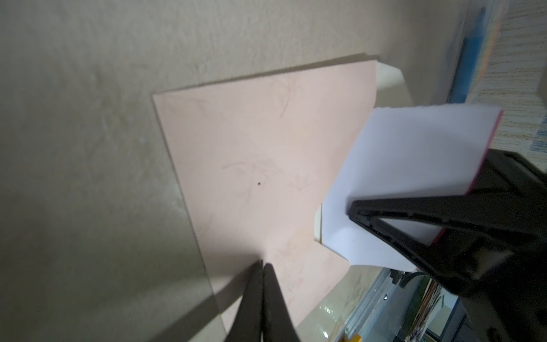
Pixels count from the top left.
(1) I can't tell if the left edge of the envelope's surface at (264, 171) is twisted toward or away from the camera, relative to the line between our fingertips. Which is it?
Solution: toward
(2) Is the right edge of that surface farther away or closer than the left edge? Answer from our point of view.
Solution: farther away
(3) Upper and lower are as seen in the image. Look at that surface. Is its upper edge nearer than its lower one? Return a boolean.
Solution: true
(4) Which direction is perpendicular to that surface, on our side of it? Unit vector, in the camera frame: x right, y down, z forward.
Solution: (0.63, 0.32, -0.71)
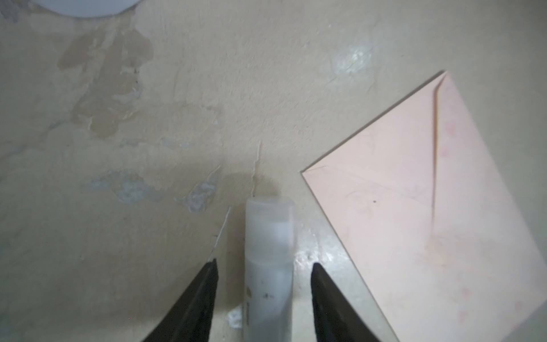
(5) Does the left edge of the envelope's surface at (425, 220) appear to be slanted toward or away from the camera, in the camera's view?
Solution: toward
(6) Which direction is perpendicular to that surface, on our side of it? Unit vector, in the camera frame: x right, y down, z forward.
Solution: (0.15, 0.03, -0.99)
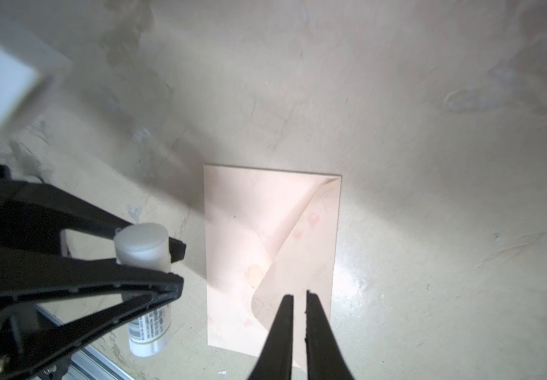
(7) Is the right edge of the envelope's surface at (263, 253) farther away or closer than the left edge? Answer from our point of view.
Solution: closer
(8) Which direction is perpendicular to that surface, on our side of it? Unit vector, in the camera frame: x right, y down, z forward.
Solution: (-0.33, 0.18, -0.92)
